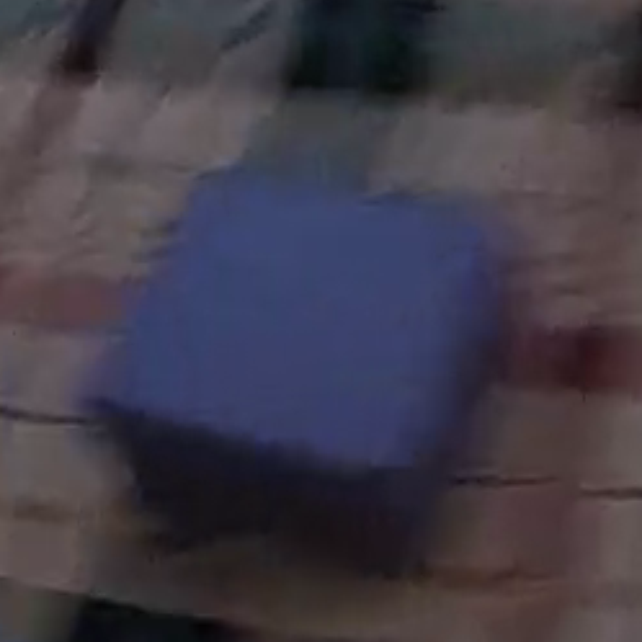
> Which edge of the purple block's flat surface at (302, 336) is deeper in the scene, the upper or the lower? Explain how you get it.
Normal (right, down, forward): x=-0.17, y=-0.61, z=-0.78
Result: Upper
